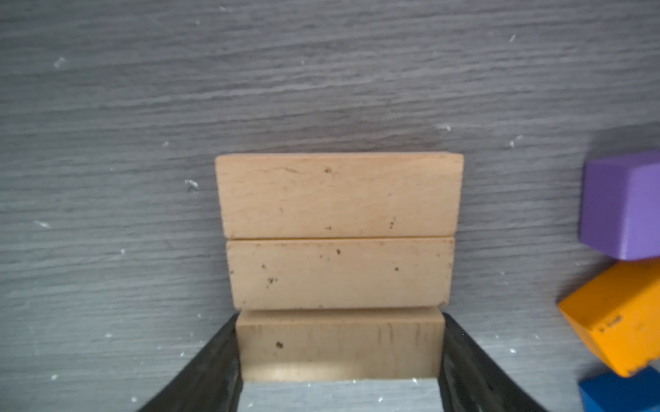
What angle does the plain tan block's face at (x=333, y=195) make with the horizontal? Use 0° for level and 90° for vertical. 0 deg
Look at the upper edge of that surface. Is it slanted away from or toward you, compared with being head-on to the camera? toward me
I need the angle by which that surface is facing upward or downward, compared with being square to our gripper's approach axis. 13 deg upward
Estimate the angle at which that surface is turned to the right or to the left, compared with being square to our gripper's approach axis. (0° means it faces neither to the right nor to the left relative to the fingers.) 1 deg to the left
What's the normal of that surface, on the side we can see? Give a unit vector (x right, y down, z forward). (-0.02, 0.27, -0.96)
